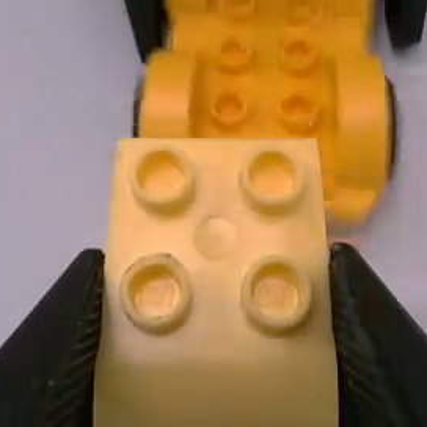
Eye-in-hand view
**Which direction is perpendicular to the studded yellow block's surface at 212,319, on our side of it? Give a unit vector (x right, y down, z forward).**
[-0.04, -0.31, -0.95]

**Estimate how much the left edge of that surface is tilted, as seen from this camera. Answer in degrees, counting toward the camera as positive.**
-2

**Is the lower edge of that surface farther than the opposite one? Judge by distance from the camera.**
Nope

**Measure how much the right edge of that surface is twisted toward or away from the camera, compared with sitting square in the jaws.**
2° toward

